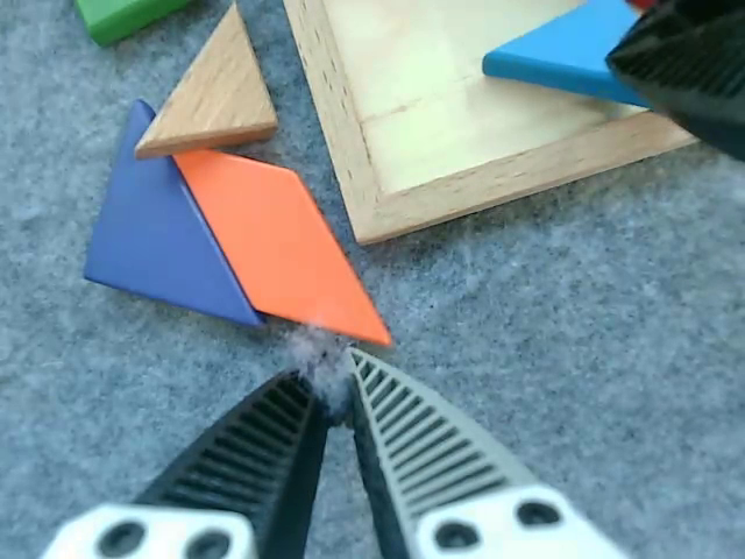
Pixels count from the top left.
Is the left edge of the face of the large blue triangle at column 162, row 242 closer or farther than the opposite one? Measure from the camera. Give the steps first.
Normal (right, down, forward): [-0.08, -0.05, -1.00]
Result: Farther
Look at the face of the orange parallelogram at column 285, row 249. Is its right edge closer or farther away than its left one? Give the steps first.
Normal (right, down, forward): [-0.08, -0.06, -0.99]
Result: Closer
